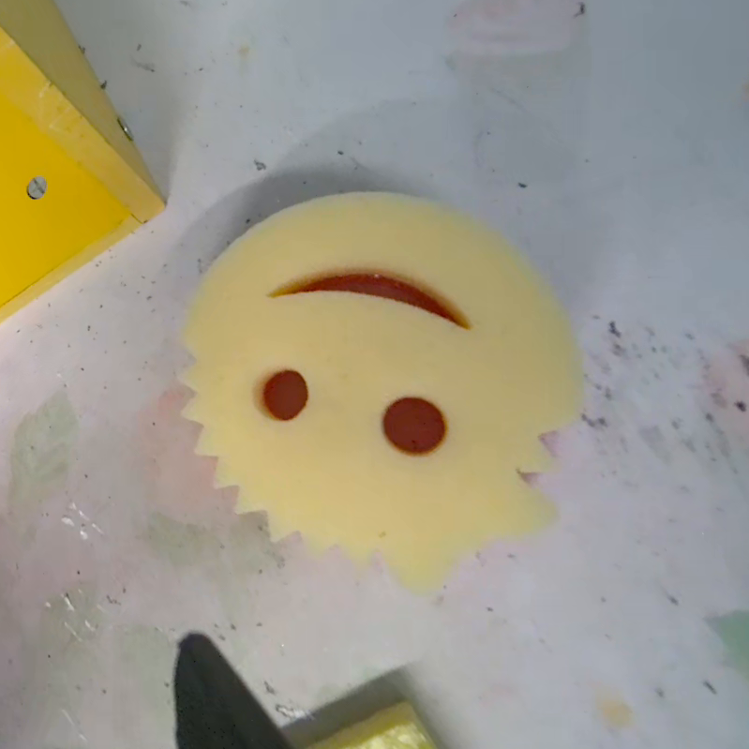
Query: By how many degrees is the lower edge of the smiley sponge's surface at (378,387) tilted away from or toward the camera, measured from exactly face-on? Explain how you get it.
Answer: Normal (right, down, forward): [-0.05, -0.04, -1.00]
Result: 1° toward the camera
